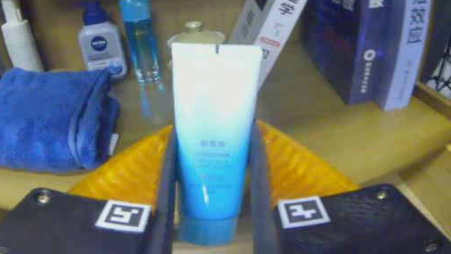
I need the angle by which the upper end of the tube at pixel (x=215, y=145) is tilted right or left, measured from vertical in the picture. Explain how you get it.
Ends: upper (x=226, y=43); lower (x=202, y=244)
Result: 7 degrees right
